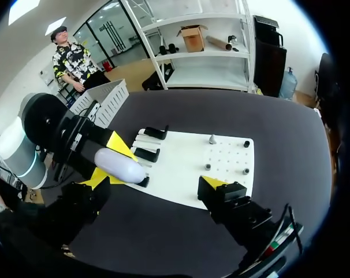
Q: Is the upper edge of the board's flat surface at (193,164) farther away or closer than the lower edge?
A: farther away
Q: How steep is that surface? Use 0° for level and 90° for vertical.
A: 0 degrees
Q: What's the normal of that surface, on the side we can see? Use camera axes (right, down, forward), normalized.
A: x=-0.23, y=-0.53, z=-0.82
